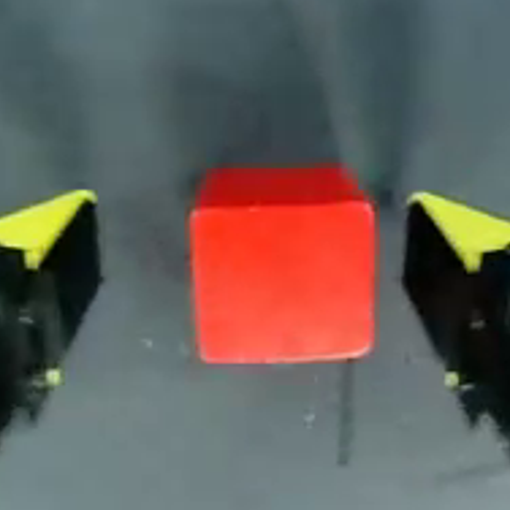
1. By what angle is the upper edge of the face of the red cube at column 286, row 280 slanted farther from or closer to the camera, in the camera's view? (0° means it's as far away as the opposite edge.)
closer by 23°
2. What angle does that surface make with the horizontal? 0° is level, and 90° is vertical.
3°
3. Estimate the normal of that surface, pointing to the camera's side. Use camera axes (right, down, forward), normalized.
x=-0.02, y=0.35, z=-0.94
